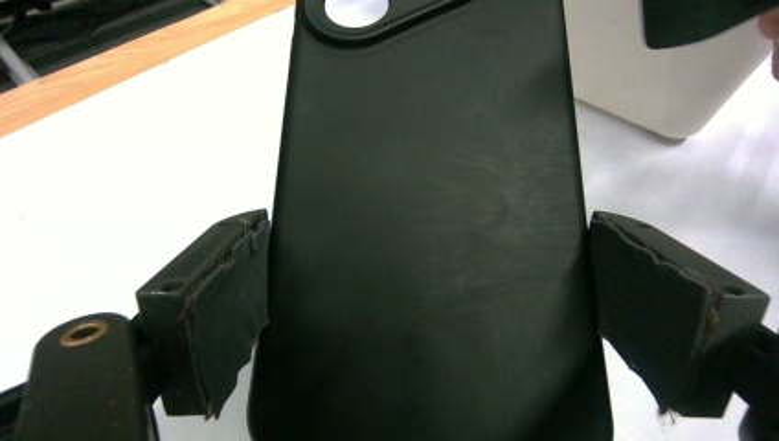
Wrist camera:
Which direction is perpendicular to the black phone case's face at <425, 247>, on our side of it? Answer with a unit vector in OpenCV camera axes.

x=-0.06, y=-0.25, z=-0.97

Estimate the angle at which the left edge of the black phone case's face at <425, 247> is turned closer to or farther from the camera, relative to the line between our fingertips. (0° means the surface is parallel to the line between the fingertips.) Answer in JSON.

{"direction": "farther", "degrees": 3}

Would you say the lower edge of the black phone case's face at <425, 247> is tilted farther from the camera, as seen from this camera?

No

